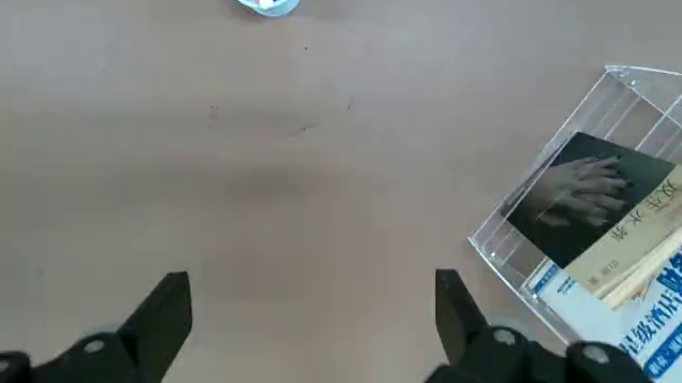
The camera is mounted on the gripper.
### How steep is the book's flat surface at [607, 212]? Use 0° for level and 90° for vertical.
82 degrees

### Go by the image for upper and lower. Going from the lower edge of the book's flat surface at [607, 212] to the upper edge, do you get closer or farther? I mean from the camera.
farther

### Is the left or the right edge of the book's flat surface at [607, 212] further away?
left

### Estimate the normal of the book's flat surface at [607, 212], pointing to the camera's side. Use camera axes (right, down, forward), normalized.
x=-0.73, y=-0.60, z=-0.32

